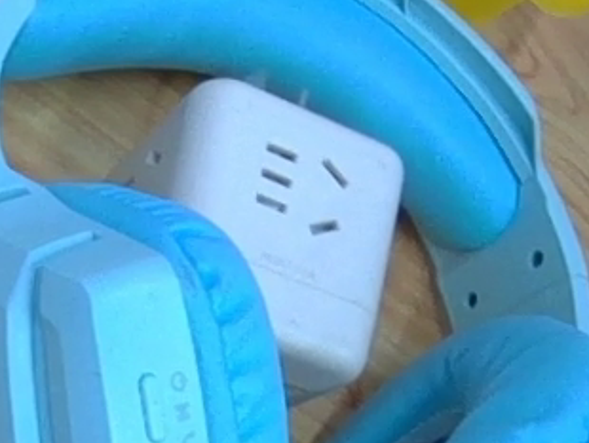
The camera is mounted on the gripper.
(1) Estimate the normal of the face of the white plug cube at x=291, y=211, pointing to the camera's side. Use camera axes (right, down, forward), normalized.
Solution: [0.53, -0.35, -0.77]
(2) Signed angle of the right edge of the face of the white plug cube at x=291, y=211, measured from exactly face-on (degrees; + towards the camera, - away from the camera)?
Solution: -34
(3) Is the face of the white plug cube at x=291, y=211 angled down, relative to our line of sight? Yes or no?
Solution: No
